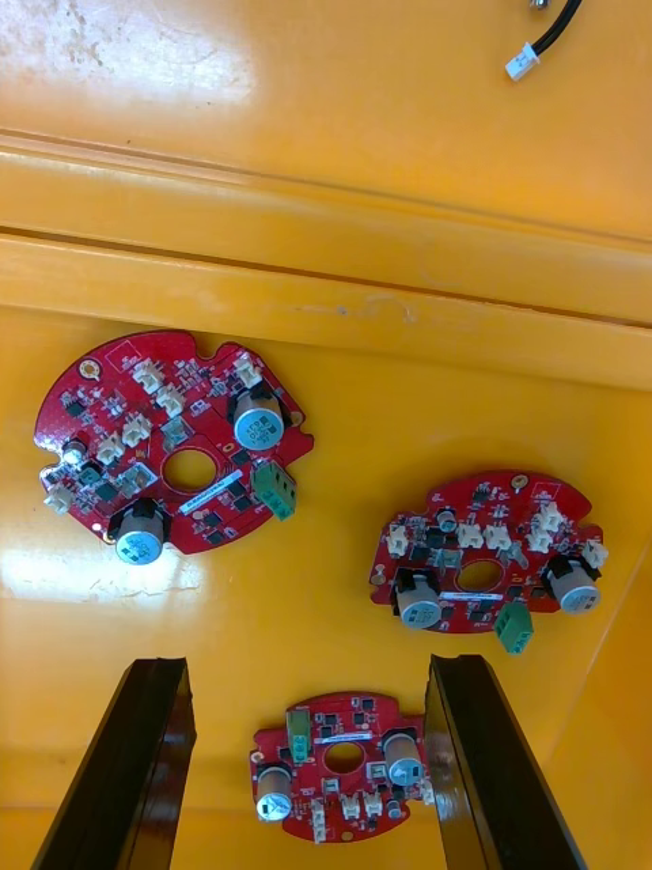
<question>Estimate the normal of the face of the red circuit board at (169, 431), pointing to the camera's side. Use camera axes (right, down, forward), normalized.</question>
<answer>[0.18, 0.51, -0.84]</answer>
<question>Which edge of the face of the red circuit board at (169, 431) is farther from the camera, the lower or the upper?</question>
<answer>the lower edge</answer>
